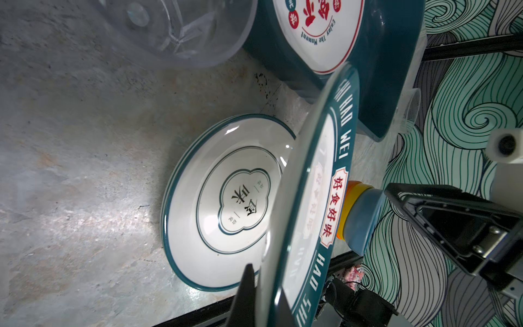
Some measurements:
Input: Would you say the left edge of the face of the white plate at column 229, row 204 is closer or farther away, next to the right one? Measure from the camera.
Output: closer
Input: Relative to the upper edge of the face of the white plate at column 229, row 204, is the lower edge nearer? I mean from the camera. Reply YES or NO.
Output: NO
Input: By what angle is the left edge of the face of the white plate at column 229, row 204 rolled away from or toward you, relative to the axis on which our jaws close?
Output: 40 degrees toward me
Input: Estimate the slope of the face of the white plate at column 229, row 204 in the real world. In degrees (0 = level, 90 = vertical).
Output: 1 degree
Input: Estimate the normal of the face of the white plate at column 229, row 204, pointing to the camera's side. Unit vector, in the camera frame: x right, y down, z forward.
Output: (0.67, 0.22, -0.71)
